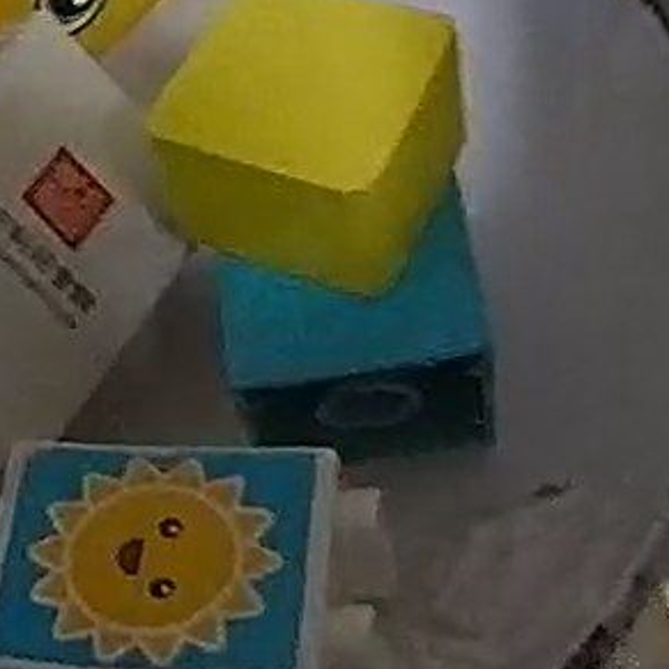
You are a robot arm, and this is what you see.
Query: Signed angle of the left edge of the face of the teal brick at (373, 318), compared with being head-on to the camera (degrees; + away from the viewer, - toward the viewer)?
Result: 8
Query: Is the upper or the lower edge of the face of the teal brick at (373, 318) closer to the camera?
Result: The lower edge.
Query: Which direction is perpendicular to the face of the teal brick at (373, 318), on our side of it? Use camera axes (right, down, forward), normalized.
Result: x=-0.14, y=-0.46, z=-0.88
